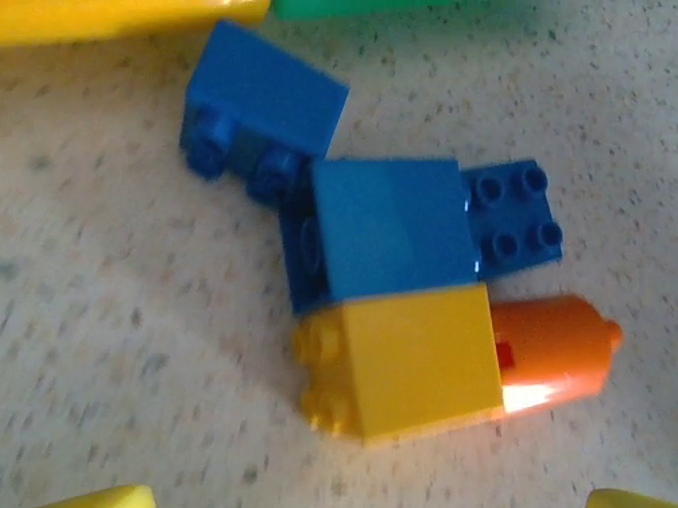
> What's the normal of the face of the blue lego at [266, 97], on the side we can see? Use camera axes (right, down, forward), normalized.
(0.31, -0.19, -0.93)
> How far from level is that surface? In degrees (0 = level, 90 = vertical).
2 deg
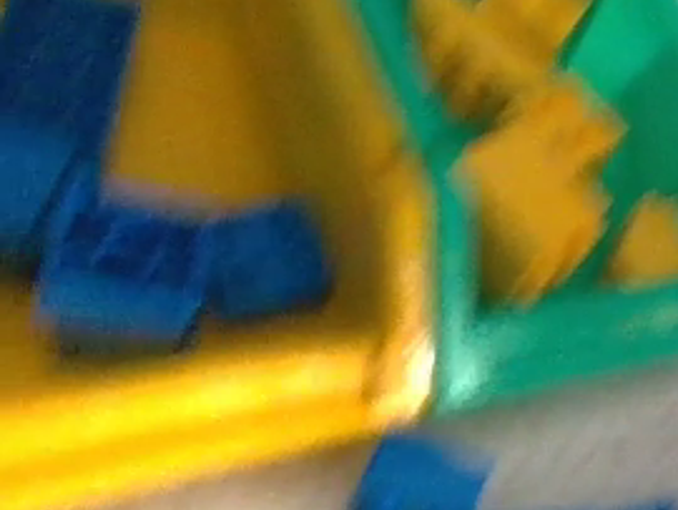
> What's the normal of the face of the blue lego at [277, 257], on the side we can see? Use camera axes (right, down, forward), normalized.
(0.17, -0.43, -0.89)
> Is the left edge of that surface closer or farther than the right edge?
closer
